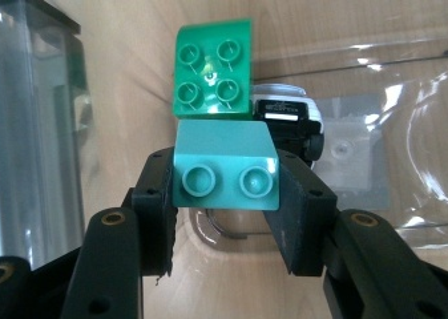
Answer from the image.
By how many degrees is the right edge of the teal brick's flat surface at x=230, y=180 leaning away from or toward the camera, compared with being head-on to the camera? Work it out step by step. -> Normal (right, down, forward): [0.06, 0.21, -0.98]
Result: 5 deg away
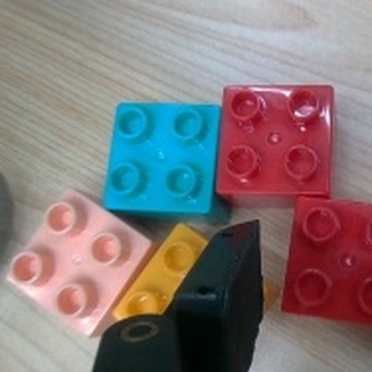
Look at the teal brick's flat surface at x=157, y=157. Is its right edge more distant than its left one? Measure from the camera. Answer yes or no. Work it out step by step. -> Normal (right, down, forward): [-0.35, -0.26, -0.90]
Result: no
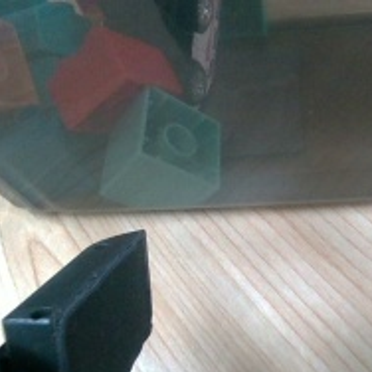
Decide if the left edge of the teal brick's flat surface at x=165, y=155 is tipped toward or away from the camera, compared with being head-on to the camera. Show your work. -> Normal (right, down, forward): [-0.11, 0.80, -0.59]
Result: away
